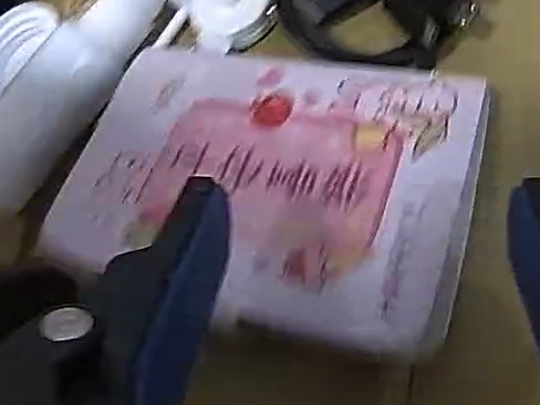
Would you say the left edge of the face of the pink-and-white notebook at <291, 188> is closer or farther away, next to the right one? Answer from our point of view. Farther away
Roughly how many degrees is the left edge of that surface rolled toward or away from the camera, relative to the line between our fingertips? 12° away
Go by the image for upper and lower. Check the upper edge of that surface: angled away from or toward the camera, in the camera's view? Away
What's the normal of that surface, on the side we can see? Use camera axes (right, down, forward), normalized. [-0.31, -0.45, -0.83]
